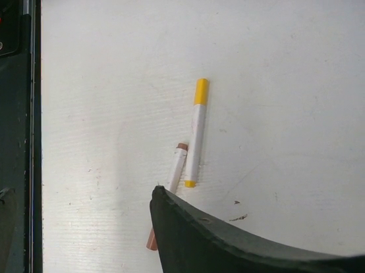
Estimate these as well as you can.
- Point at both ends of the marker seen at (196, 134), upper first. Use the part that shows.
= (204, 78) and (189, 187)
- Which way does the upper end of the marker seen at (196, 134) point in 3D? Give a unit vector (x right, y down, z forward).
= [0.11, -0.97, 0.20]
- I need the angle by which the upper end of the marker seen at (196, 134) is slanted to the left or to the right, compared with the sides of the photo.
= 7 degrees to the right
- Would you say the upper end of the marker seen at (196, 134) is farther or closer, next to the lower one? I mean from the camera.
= farther
